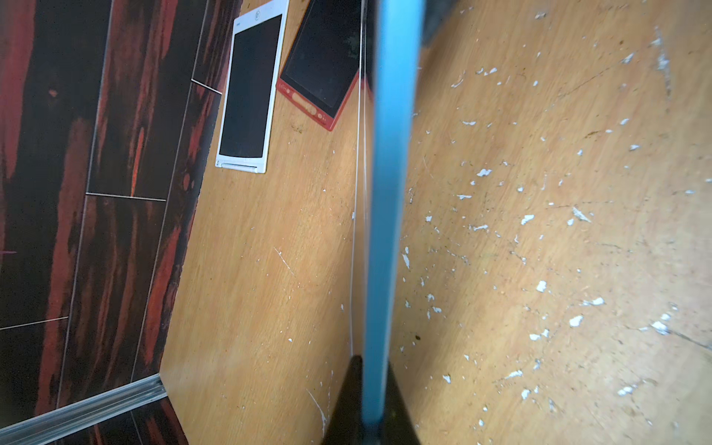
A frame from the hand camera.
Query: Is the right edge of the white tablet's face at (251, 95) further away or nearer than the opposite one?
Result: nearer
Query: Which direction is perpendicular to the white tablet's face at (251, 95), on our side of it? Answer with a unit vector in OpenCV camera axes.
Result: (-0.58, -0.04, -0.81)
